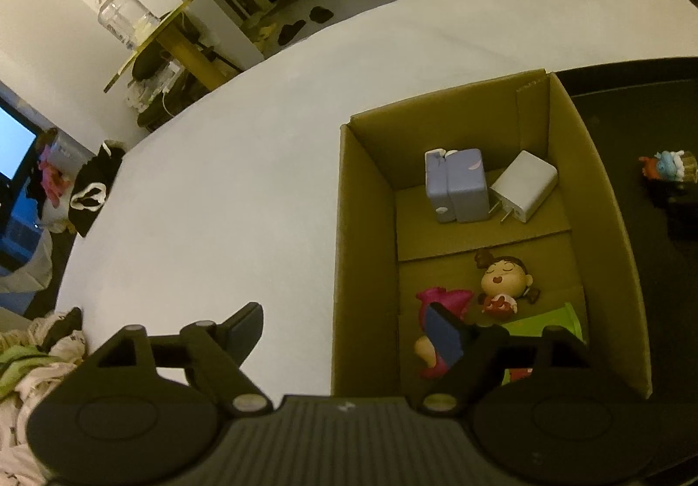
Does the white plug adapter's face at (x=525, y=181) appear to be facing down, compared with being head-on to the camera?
No
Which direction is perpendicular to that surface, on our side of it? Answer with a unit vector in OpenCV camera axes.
x=-0.46, y=-0.40, z=-0.80
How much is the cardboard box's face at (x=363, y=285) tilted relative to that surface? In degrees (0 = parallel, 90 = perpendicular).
88°
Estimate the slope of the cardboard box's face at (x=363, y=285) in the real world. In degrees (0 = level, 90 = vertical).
89°
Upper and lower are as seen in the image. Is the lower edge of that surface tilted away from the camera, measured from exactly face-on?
No
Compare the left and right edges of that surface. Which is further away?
Right
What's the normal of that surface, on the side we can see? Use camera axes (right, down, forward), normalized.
x=0.87, y=-0.17, z=-0.46
